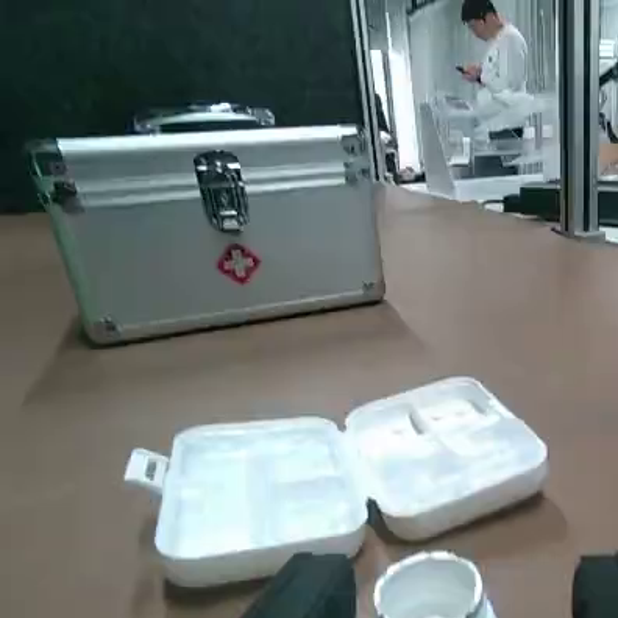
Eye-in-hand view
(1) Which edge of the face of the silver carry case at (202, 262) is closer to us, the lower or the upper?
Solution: The upper edge
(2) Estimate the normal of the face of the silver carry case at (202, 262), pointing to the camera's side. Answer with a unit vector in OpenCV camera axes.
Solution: [0.13, 0.24, -0.96]
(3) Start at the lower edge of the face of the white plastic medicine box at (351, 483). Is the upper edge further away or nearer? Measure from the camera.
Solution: Further away
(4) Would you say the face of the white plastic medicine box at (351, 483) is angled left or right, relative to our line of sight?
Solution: Left
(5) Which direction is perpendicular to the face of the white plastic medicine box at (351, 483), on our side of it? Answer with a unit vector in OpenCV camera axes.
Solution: [-0.14, -0.96, -0.25]
